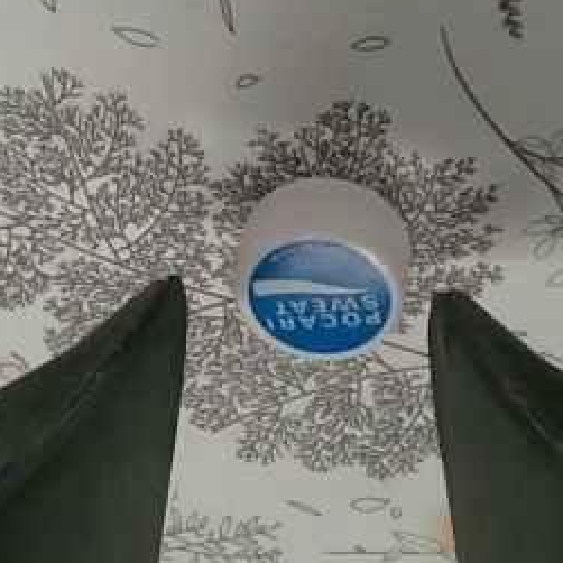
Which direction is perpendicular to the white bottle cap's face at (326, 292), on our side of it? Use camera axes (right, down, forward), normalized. (-0.12, 0.59, -0.80)
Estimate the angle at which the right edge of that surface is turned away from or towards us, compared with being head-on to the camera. Towards by 6 degrees.
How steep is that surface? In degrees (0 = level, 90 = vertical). 2 degrees.
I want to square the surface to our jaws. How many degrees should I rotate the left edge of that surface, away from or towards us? Turn it towards us by 5 degrees.
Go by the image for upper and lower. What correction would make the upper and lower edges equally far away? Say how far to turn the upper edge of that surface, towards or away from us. Turn it away from us by 37 degrees.
